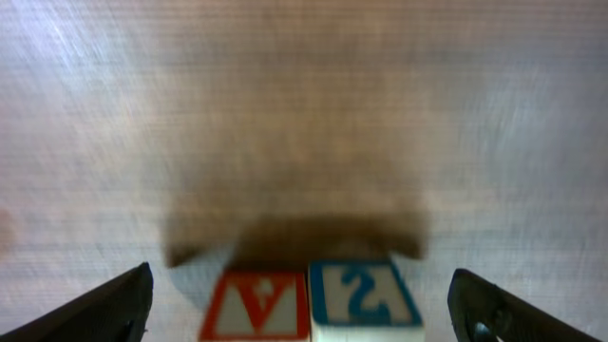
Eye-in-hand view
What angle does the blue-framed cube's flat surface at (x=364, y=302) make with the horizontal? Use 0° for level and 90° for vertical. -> 90 deg.
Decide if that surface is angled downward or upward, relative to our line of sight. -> Upward.
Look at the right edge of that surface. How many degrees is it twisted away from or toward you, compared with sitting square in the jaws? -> 0 deg.
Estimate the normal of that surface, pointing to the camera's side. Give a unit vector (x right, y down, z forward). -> x=0.01, y=-0.95, z=-0.32
